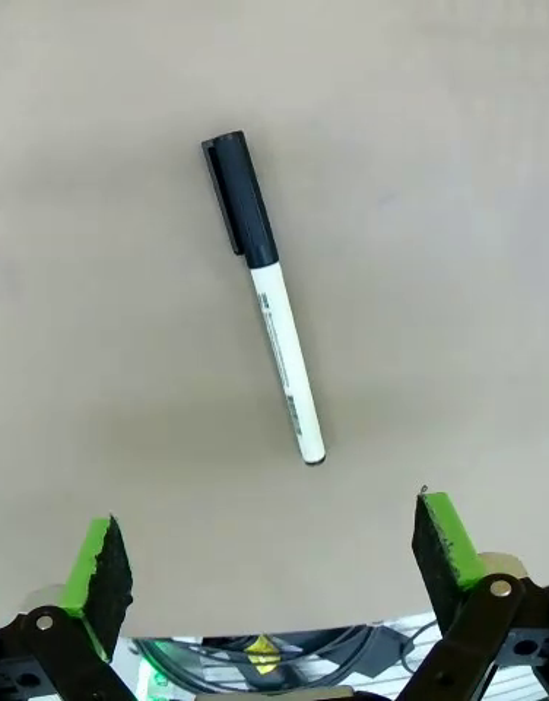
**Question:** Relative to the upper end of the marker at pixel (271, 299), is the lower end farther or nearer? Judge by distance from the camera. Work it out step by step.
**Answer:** Ends: lower (317, 463); upper (221, 135)
Axis, upper to lower (right, down, forward): [0.26, 0.89, 0.37]
Result: Farther

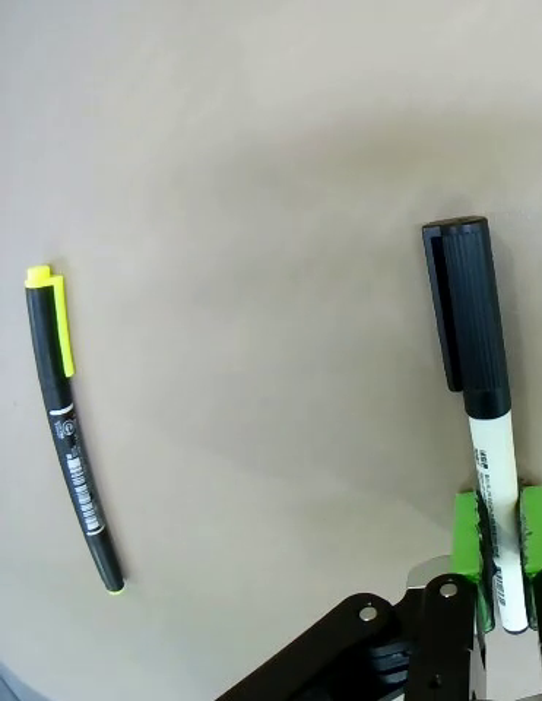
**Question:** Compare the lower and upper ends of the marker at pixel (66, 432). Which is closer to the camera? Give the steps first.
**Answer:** Ends: upper (40, 266); lower (118, 592)
Axis, lower to upper (right, down, forward): [-0.02, -0.93, -0.37]
Result: The upper end

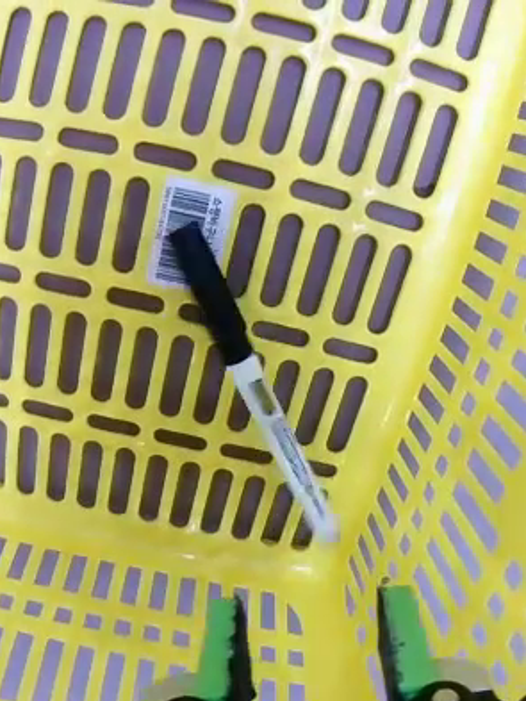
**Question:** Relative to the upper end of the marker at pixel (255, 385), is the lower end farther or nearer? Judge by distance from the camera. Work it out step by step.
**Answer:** Ends: lower (331, 542); upper (178, 228)
Axis, upper to lower (right, down, forward): [0.39, 0.83, 0.41]
Result: Farther

